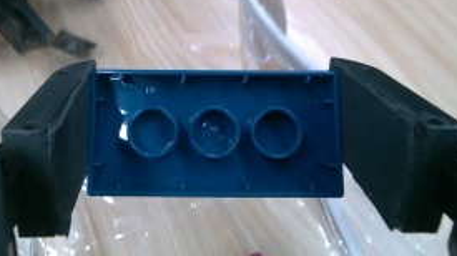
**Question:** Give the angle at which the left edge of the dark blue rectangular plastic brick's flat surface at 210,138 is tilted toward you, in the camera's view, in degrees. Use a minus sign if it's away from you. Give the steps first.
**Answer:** Normal (right, down, forward): [0.10, 0.10, -0.99]
Result: 3

